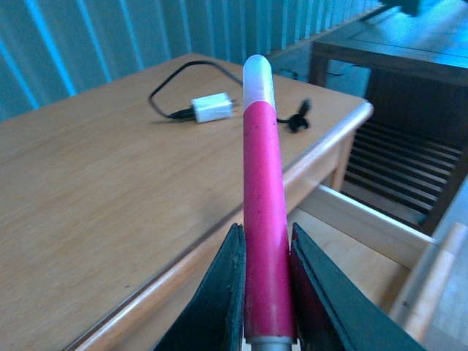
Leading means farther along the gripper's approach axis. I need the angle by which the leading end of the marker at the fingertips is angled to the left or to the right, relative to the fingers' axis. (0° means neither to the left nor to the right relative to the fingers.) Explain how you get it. Ends: upper (x=256, y=55); lower (x=271, y=350)
Axis, lower to upper (right, down, forward): [0.02, -0.76, 0.65]
Fingers: [0.00, -0.49, 0.87]
Result: to the right by 1 degree
